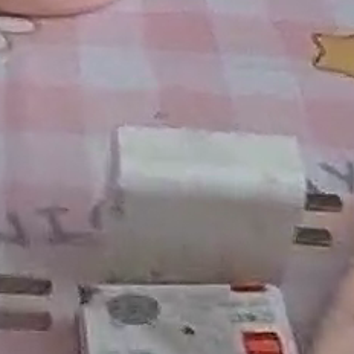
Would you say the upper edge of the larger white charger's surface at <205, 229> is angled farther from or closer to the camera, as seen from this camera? Closer.
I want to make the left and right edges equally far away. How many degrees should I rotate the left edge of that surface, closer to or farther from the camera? Turn it 11 degrees farther from the camera.
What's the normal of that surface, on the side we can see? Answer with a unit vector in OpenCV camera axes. x=0.16, y=0.38, z=-0.91
